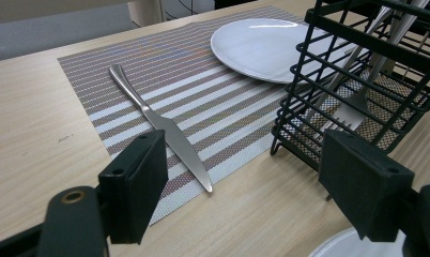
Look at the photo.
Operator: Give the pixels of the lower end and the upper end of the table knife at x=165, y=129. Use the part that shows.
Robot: x=217, y=185 and x=109, y=67
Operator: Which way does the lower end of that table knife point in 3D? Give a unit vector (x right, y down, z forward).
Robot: (0.63, 0.57, -0.53)
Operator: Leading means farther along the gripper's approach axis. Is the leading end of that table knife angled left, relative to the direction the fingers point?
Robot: yes
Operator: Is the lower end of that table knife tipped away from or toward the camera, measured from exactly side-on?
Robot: toward
